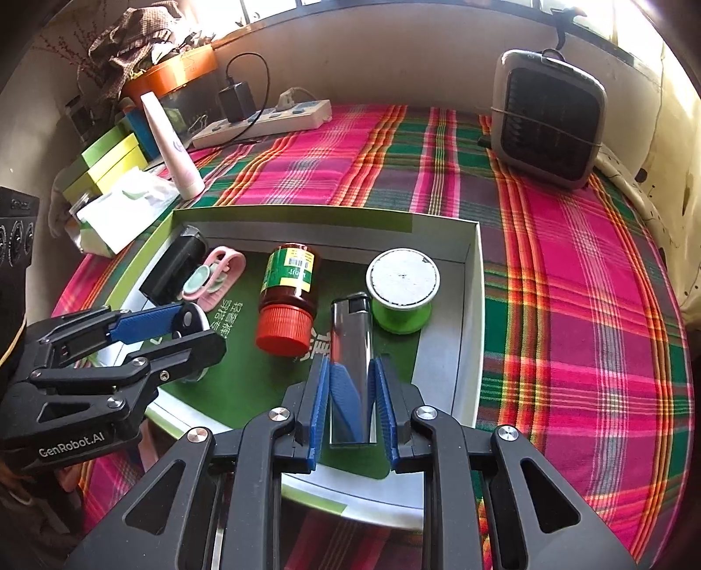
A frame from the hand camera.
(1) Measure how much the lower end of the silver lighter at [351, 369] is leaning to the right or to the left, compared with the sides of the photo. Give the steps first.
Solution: Ends: lower [351, 445]; upper [351, 292]
Result: 0°.
